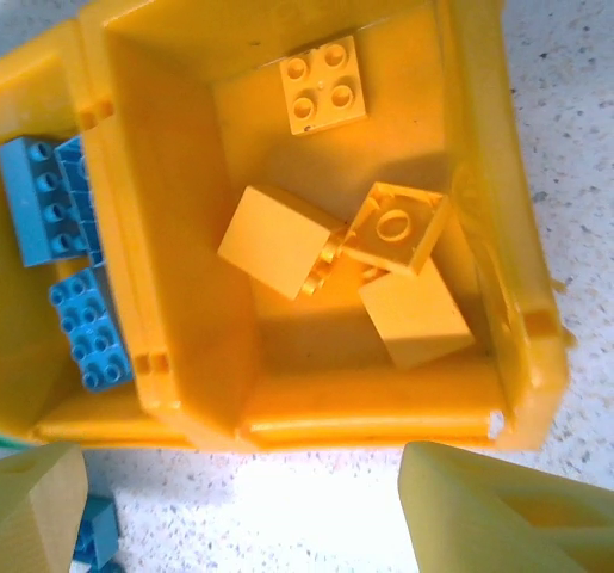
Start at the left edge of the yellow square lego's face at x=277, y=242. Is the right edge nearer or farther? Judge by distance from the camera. nearer
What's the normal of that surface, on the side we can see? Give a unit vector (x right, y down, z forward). [-0.28, 0.15, -0.95]
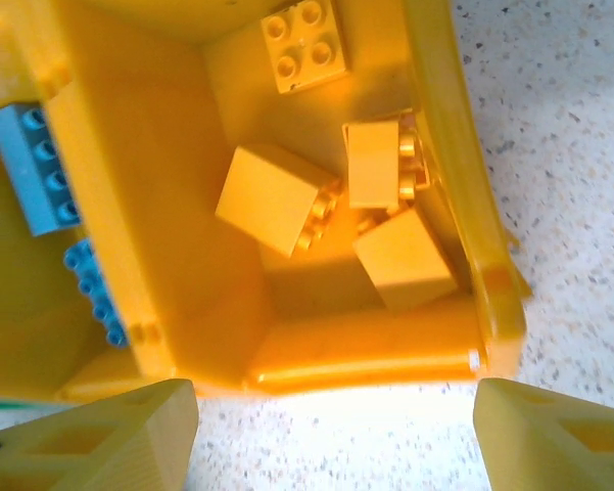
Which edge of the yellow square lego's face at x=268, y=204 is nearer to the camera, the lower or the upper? upper
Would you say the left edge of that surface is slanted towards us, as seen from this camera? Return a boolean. false
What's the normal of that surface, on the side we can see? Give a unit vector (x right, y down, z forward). [-0.36, 0.22, -0.91]
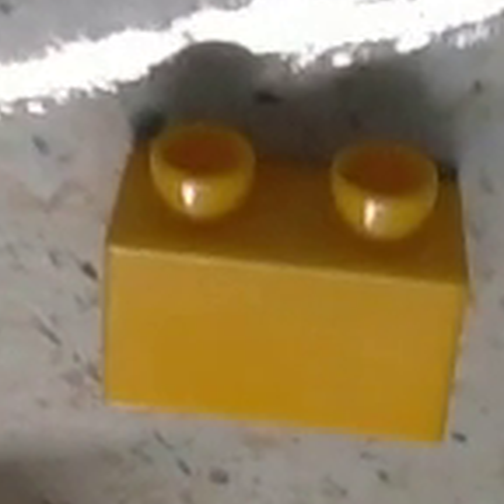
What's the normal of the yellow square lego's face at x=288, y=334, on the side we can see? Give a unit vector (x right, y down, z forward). [-0.07, 0.62, -0.78]
